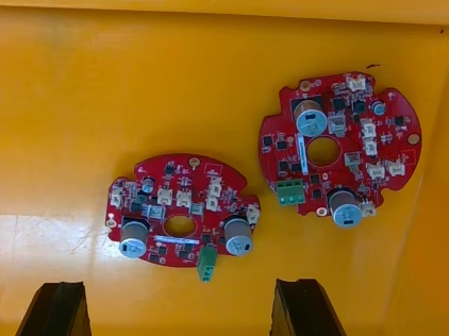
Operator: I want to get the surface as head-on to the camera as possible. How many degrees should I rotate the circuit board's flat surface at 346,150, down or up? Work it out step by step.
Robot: Normal (right, down, forward): [-0.05, 0.51, -0.86]
Result: Turn it up by 29°
